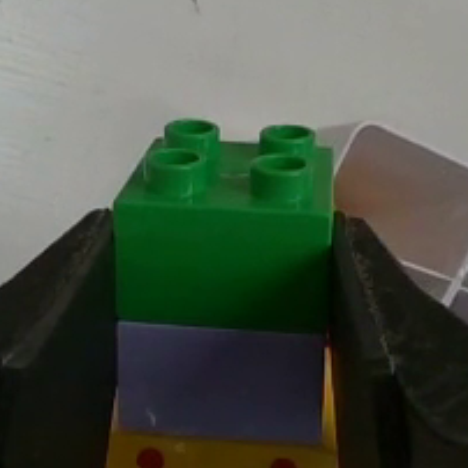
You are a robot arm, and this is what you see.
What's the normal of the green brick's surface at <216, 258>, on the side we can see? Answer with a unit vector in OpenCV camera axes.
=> x=-0.09, y=0.35, z=-0.93
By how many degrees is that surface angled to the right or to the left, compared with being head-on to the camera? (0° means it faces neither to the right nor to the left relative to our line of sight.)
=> 7° to the left
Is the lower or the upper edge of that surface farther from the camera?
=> the lower edge
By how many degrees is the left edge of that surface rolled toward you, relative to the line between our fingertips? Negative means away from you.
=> -3
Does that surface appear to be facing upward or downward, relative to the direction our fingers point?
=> upward
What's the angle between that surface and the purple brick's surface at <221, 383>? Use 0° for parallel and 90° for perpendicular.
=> 0°
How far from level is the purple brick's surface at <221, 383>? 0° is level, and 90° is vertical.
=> 44°
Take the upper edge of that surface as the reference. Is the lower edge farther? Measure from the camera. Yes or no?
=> yes
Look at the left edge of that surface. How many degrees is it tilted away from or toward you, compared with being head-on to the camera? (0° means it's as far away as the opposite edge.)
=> 6° away from me
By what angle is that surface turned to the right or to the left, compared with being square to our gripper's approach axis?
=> 4° to the left
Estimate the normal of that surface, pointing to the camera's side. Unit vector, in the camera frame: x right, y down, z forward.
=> x=-0.09, y=0.35, z=-0.93
